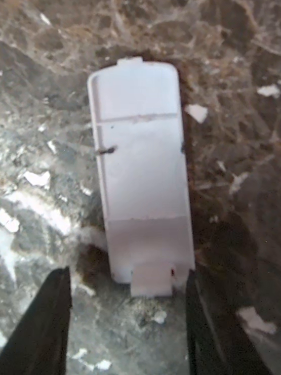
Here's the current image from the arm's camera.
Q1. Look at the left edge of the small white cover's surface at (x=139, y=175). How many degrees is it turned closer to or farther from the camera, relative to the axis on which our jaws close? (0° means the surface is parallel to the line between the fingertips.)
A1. 10° farther

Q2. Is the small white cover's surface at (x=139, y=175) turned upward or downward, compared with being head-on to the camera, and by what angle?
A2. 20° down

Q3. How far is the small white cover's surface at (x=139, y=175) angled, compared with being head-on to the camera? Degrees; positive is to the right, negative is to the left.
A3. -7

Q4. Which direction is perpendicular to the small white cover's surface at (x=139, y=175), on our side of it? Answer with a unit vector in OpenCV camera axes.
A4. x=-0.12, y=0.37, z=-0.92

